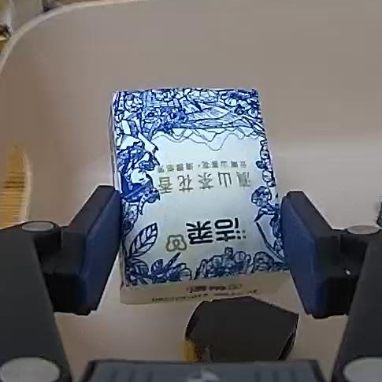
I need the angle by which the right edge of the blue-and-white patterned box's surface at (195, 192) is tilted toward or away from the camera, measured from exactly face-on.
away by 5 degrees
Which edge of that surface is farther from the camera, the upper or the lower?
upper
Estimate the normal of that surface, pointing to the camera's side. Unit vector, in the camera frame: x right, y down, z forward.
x=0.08, y=-0.38, z=-0.92
